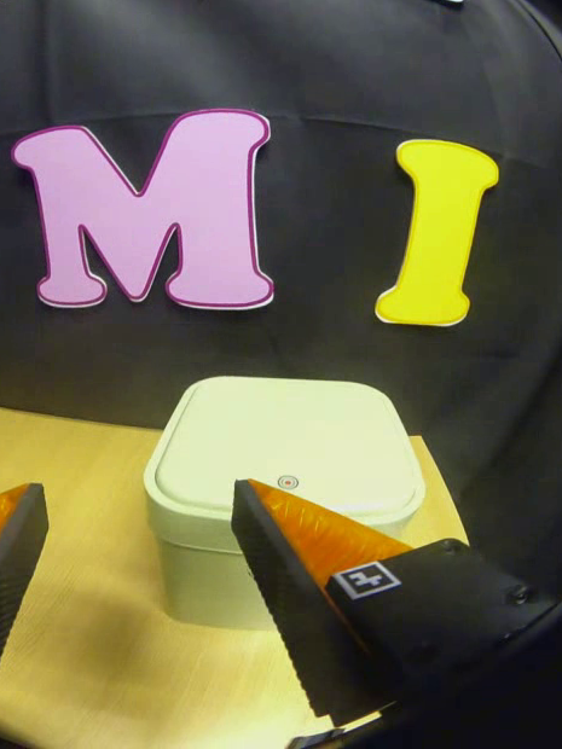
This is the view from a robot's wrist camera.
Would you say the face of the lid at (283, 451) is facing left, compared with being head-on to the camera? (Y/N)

N

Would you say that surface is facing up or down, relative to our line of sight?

up

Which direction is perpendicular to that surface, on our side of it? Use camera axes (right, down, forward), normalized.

[0.09, -0.89, -0.46]

